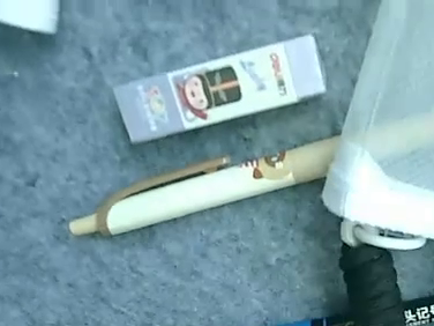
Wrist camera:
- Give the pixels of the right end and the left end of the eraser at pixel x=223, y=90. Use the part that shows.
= x=320, y=66 and x=121, y=115
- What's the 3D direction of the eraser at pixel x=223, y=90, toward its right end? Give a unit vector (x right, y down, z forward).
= (0.93, -0.24, -0.26)
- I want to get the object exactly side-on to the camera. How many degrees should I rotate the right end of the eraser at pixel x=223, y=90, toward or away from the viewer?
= turn it 13° away from the viewer
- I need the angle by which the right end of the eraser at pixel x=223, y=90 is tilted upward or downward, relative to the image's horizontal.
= 14° up
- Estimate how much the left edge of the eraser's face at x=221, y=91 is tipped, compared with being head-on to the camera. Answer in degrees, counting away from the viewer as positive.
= 13
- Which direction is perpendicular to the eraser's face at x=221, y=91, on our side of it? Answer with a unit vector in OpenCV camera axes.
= (-0.24, 0.11, -0.96)
